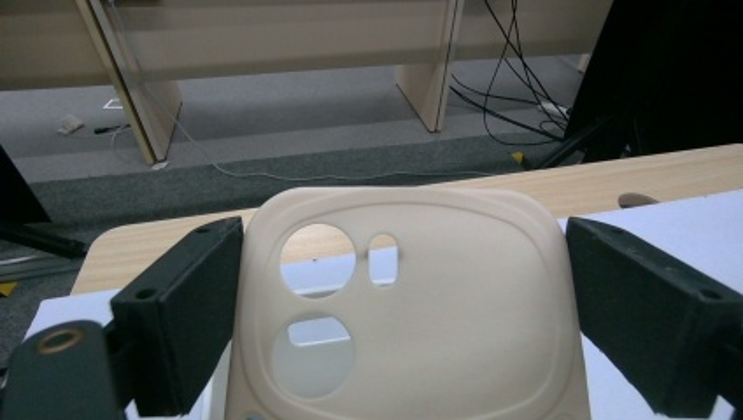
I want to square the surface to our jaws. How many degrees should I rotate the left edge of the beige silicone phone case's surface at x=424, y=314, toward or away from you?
0 degrees
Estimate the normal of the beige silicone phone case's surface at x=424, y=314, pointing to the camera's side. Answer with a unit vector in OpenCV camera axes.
(0.00, -0.12, -0.99)
